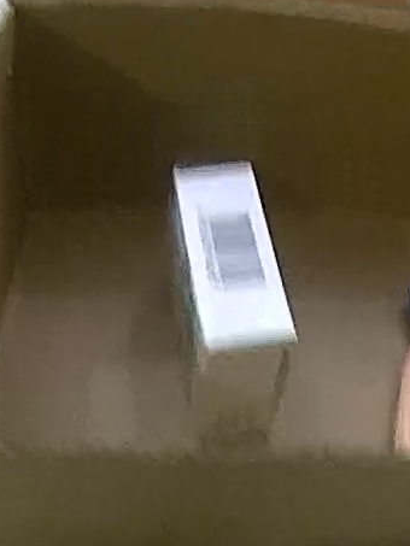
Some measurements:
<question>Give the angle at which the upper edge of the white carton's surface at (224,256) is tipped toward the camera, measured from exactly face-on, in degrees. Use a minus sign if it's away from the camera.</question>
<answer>-43</answer>
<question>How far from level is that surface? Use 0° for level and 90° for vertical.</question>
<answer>2°</answer>
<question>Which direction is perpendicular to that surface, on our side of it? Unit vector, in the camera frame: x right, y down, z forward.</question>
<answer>(0.03, -0.67, -0.75)</answer>
